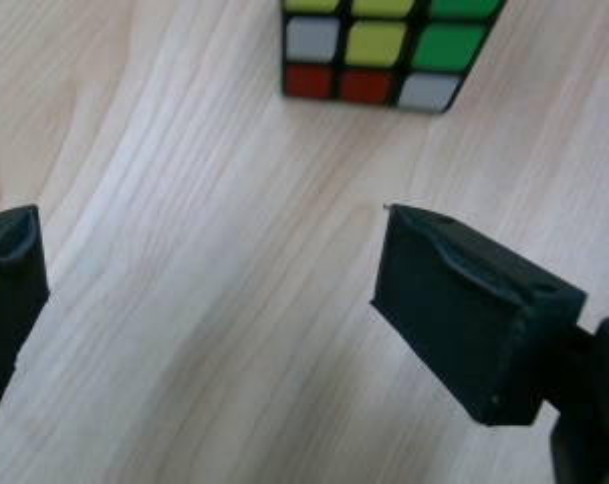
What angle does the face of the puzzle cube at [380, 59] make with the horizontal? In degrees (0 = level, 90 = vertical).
84 degrees
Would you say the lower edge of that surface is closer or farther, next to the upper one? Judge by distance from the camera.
Farther
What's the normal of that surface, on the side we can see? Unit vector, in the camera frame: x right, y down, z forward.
(-0.16, 0.87, -0.46)
